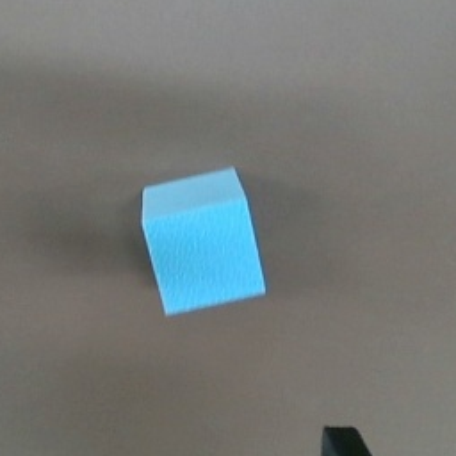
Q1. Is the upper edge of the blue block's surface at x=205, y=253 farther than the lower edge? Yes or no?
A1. No.

